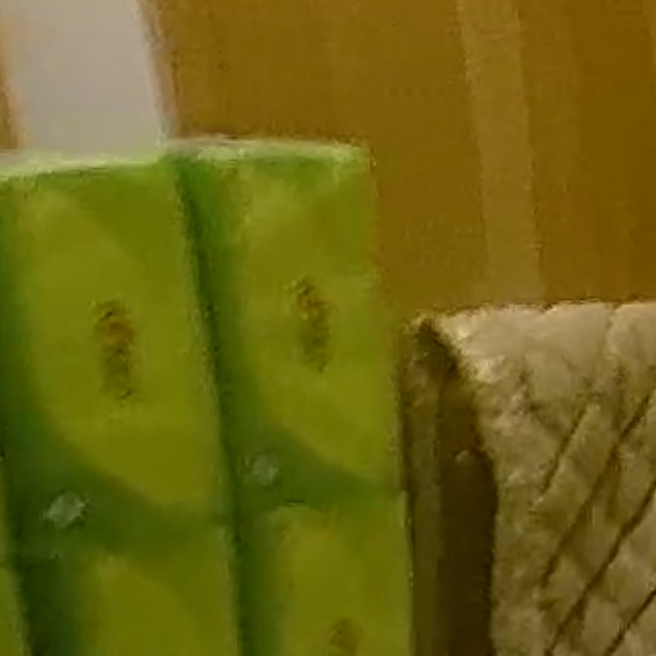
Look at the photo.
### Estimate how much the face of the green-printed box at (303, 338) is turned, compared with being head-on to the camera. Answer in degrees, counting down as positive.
7

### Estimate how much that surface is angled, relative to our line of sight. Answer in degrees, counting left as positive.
-37

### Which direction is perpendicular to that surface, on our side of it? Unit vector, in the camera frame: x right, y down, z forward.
x=0.61, y=0.10, z=-0.79

